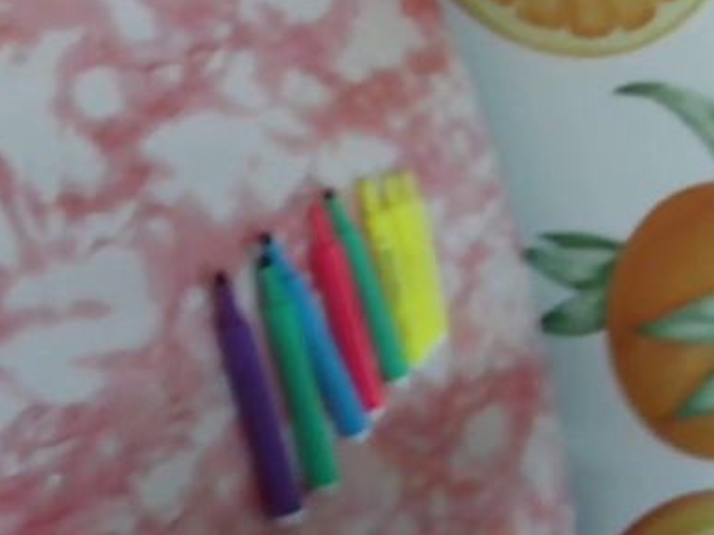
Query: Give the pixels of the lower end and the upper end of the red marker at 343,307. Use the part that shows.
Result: 373,410 and 309,206
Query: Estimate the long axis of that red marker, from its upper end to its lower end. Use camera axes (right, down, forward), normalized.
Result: [0.31, 0.95, -0.03]
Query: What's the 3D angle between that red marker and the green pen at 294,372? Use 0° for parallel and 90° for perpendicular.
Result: 2°
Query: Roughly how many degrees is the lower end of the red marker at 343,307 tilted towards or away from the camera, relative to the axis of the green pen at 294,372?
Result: 1° towards the camera
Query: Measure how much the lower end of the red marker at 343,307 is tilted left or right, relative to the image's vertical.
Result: 17° right
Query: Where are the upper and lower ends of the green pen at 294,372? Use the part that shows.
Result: 260,257 and 324,488
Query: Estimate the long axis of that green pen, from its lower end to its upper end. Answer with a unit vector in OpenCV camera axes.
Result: [-0.29, -0.96, 0.01]
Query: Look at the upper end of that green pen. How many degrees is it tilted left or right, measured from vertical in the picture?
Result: 15° left
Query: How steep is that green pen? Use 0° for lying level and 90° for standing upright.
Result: 1°
